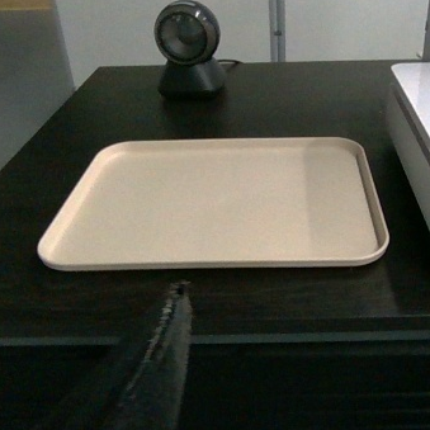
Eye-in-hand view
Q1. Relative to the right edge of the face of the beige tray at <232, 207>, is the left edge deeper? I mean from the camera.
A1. yes

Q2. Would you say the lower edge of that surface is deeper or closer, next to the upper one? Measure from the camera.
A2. closer

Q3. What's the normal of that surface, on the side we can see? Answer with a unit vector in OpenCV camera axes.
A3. [-0.11, -0.81, -0.57]

